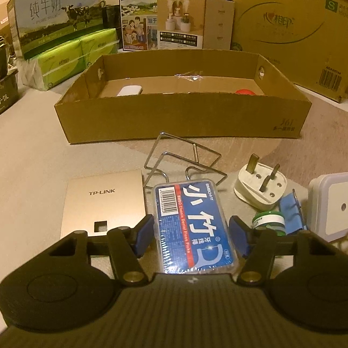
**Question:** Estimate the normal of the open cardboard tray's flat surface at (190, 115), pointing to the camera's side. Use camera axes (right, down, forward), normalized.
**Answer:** [0.03, 0.77, -0.64]

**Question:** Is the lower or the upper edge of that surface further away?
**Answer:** The lower edge

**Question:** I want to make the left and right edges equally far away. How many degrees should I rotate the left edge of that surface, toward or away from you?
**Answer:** Turn it away from me by 6 degrees

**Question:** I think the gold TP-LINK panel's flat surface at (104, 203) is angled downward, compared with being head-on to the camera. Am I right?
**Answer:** No

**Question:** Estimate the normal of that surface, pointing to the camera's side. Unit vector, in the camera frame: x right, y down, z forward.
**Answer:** [-0.02, -0.64, -0.77]

